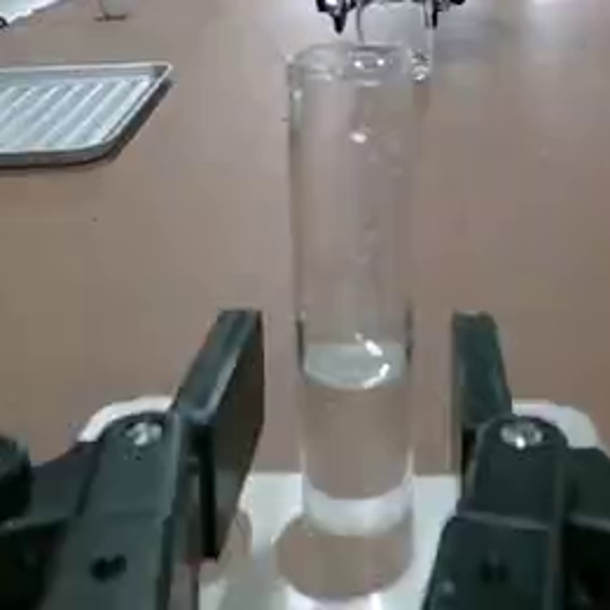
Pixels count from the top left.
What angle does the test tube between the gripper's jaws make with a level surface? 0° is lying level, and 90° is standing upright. 82 degrees
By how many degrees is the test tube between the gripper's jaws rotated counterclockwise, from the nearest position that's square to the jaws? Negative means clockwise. -1
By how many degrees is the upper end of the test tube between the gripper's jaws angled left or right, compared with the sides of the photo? 0 degrees
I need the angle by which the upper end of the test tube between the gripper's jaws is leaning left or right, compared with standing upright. right by 3 degrees
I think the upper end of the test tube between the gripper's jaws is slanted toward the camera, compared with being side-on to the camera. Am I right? yes
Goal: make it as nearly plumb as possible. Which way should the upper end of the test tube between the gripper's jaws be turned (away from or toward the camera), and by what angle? turn it toward the camera by 7 degrees
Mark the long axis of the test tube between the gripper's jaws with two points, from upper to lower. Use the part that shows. [356, 43] and [353, 537]
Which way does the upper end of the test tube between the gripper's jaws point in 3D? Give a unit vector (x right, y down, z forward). (-0.01, -0.93, -0.37)
